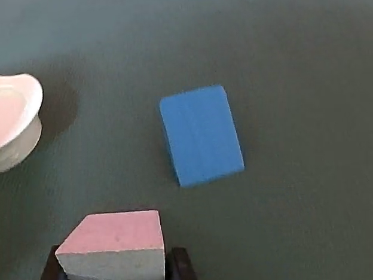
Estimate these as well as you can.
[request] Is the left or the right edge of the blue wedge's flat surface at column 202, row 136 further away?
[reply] The right edge
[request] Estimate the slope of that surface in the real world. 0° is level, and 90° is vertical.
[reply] 47°
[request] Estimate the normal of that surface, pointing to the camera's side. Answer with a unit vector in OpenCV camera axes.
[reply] (0.35, -0.05, -0.93)
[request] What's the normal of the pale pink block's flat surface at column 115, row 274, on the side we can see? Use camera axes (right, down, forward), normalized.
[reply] (0.13, 0.42, -0.90)
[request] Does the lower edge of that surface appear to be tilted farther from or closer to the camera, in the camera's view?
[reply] Farther from the camera
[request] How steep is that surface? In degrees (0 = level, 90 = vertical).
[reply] 69°
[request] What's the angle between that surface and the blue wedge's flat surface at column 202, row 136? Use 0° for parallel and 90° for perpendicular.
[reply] 30°
